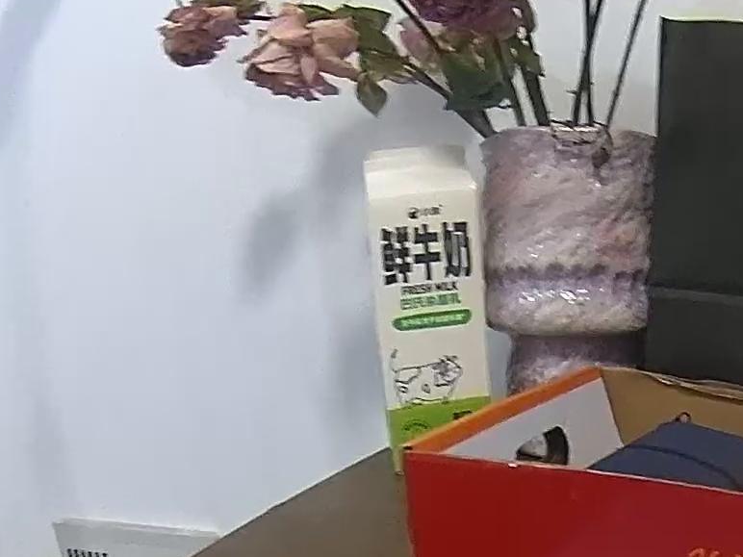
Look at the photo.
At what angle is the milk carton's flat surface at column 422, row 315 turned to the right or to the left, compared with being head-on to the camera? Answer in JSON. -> {"direction": "right", "degrees": 5}
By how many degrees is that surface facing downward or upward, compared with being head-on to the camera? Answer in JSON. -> {"direction": "down", "degrees": 3}
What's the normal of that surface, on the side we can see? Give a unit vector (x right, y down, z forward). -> x=0.02, y=0.00, z=-1.00
